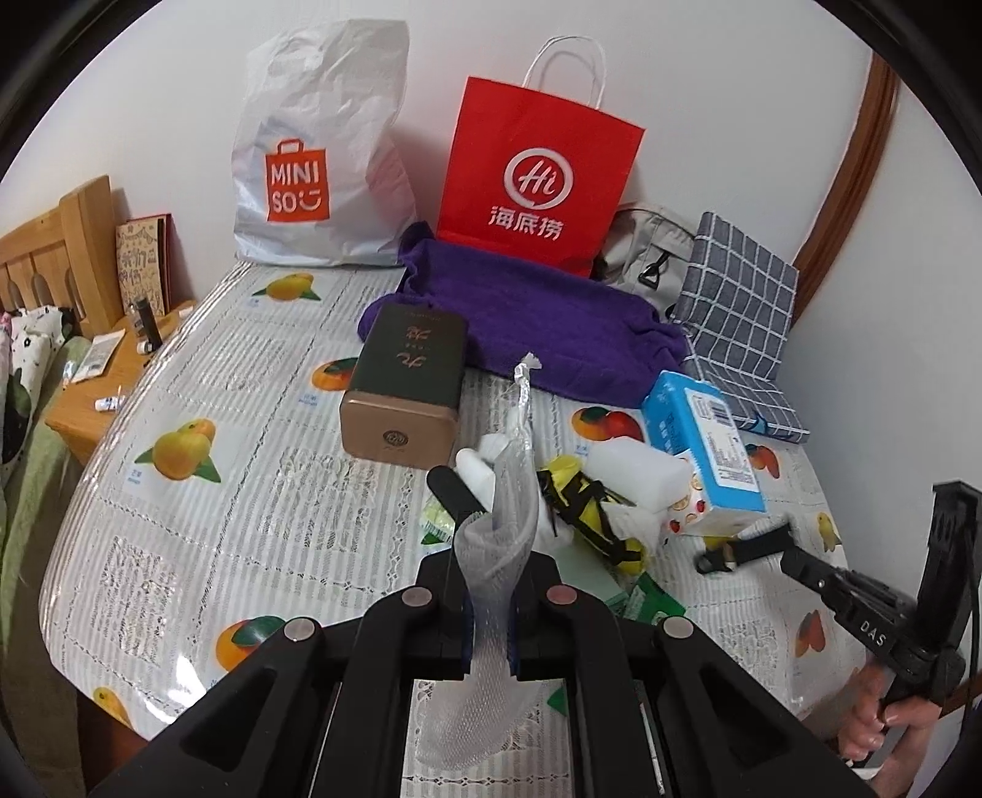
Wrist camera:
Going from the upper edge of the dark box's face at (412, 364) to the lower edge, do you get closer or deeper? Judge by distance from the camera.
closer
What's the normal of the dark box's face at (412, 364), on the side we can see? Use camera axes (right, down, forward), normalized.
[0.24, -0.67, -0.70]
